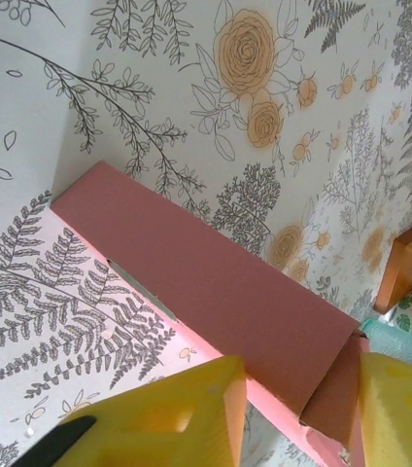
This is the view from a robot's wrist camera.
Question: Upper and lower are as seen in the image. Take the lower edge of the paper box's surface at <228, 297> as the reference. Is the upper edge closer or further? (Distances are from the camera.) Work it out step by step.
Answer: Normal (right, down, forward): (-0.36, -0.55, -0.75)
Result: further

